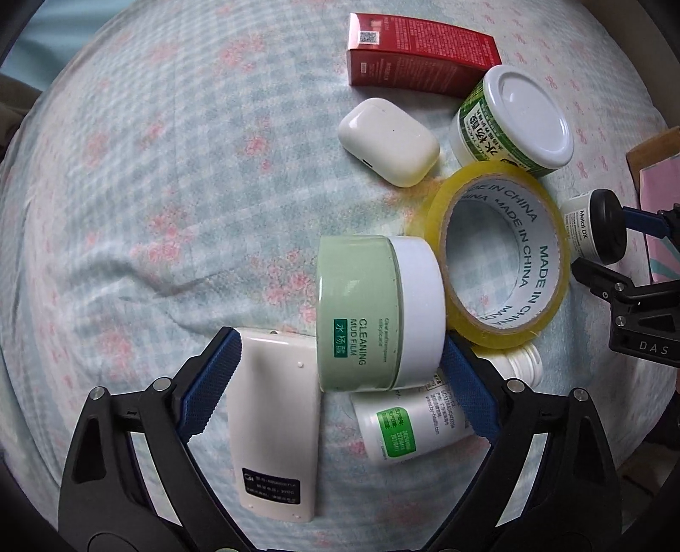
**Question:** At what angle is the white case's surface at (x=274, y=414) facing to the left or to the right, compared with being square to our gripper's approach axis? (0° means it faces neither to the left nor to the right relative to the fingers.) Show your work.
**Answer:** Normal (right, down, forward): [-0.03, -0.03, -1.00]
Fingers: [-0.01, -0.32, 0.95]
Result: to the left by 2°

